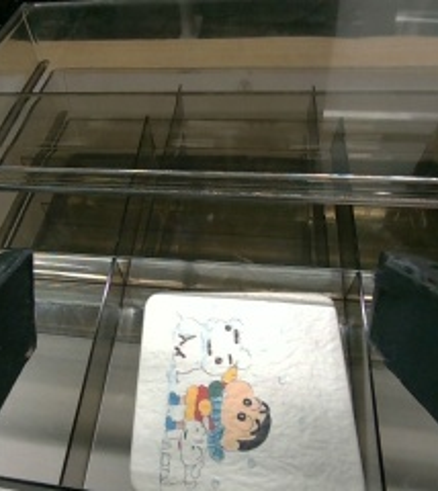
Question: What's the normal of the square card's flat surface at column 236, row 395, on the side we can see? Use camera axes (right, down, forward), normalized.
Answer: [0.02, -0.58, -0.81]

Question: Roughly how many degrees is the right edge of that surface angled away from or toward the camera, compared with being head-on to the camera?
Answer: Away from the camera by 3°.

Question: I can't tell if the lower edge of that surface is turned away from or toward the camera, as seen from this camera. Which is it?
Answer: Toward the camera.

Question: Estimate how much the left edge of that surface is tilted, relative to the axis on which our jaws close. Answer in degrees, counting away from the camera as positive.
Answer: 5

